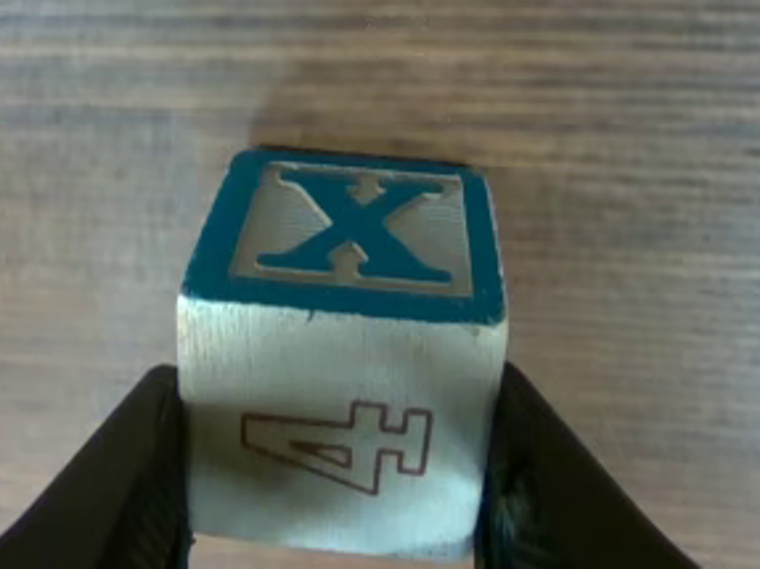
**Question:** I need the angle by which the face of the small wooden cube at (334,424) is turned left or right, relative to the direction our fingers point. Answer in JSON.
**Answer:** {"direction": "left", "degrees": 5}

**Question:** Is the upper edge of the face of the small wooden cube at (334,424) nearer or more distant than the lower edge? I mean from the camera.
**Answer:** Nearer.

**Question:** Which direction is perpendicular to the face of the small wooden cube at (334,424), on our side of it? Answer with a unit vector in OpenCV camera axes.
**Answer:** (-0.05, 0.56, -0.83)

